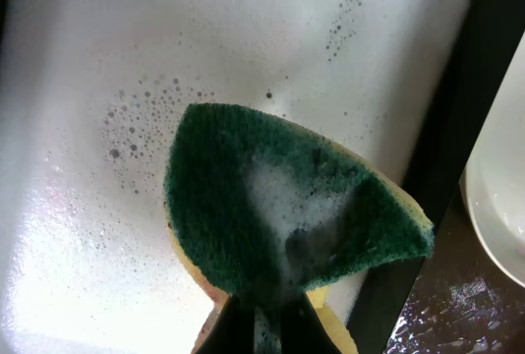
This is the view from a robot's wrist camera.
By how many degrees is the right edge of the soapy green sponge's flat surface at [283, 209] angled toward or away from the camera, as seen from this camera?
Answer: 4° away from the camera
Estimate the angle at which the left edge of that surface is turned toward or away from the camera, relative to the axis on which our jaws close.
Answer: 2° toward the camera
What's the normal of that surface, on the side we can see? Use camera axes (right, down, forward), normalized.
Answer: [0.01, -0.10, -0.99]
